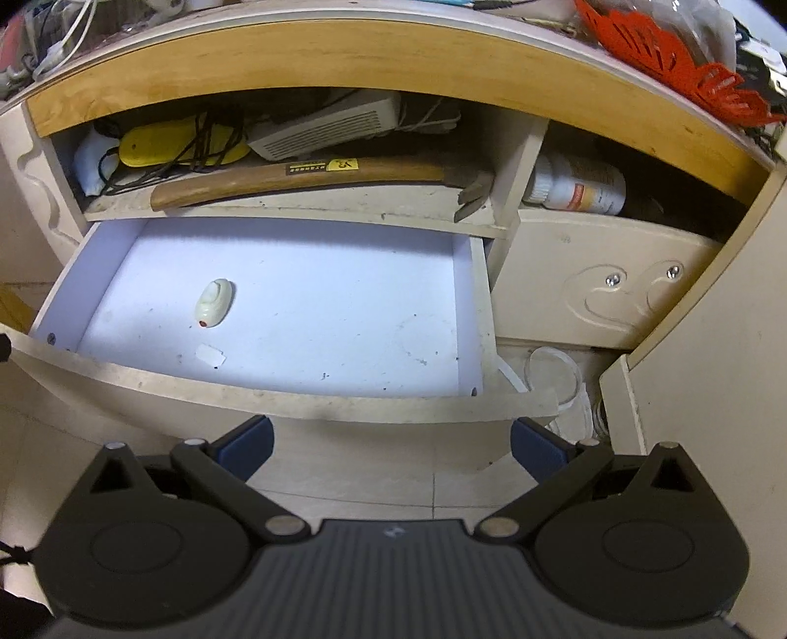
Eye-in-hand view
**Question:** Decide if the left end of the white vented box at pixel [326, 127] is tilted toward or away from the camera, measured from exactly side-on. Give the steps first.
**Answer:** Ends: left [251, 154]; right [402, 106]
Axis, right to left (right, down, forward): x=-0.94, y=0.09, z=0.32
Result: Away from the camera

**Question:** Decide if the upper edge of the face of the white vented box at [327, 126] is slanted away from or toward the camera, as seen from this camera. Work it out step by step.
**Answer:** Normal (right, down, forward): x=-0.06, y=0.91, z=-0.40
Result: Toward the camera

